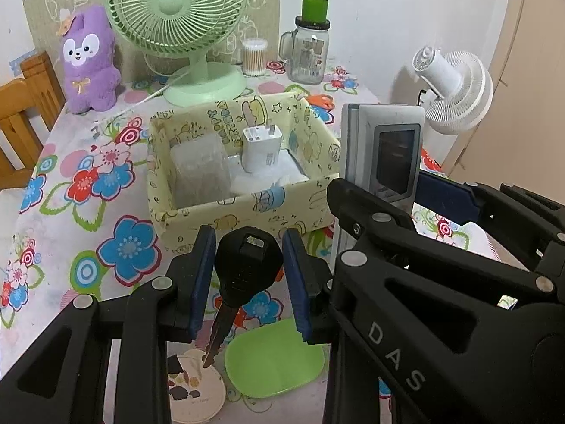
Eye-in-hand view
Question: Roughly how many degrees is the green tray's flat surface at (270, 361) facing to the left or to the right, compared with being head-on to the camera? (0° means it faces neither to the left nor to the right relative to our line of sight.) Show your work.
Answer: Normal (right, down, forward): x=0.10, y=-0.55, z=-0.83
Result: 4° right

